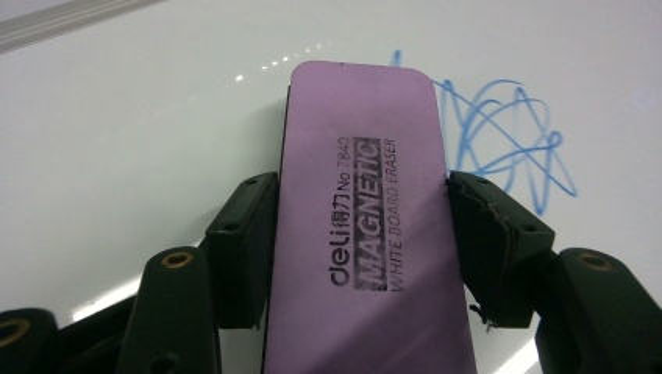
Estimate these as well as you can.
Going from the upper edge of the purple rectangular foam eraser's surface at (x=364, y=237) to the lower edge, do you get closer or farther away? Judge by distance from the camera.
Closer
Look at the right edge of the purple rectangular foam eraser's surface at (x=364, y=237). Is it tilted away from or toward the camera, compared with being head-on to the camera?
Away
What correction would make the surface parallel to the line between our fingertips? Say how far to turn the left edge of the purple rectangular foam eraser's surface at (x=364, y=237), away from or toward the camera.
Turn it 5 degrees away from the camera
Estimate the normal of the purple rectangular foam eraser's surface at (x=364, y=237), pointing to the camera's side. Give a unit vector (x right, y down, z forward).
x=0.09, y=-0.43, z=-0.90
